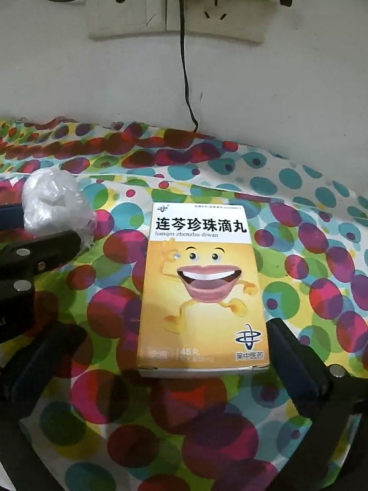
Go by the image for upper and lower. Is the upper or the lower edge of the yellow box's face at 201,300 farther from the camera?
upper
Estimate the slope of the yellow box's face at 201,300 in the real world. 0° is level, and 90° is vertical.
1°
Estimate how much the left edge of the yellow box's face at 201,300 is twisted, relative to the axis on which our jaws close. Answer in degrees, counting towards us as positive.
-1
